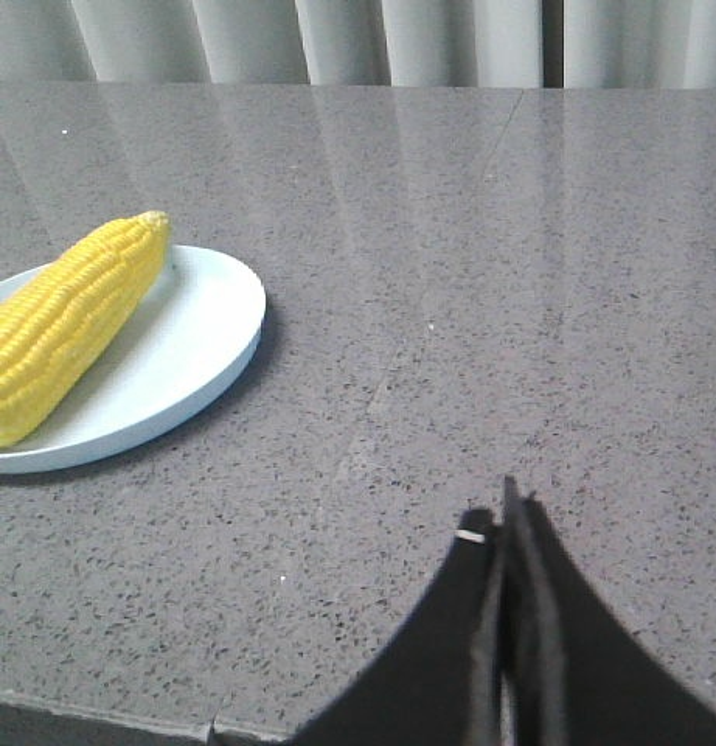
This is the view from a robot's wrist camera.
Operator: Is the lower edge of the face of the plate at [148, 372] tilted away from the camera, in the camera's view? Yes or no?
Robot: No.
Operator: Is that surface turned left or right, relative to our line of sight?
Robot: Left.
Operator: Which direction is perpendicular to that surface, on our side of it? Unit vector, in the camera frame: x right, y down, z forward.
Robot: [-0.17, -0.79, -0.59]
